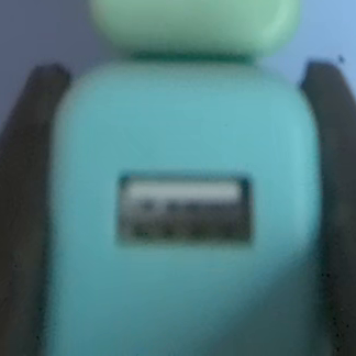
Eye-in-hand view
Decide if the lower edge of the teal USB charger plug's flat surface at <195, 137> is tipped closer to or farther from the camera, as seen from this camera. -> farther from the camera
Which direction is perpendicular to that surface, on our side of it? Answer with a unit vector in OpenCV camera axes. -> x=-0.01, y=0.20, z=-0.98
